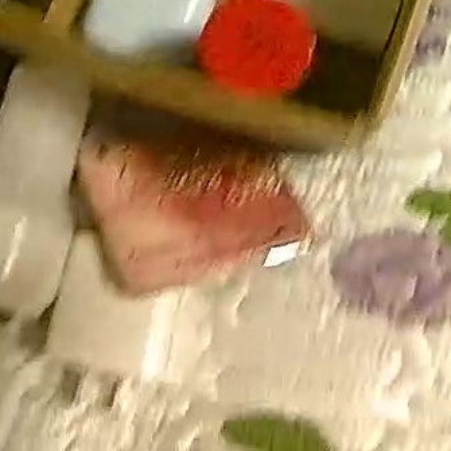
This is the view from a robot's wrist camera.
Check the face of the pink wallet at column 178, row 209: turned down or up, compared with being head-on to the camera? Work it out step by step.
Normal (right, down, forward): x=-0.03, y=-0.50, z=-0.87
Result: Up.
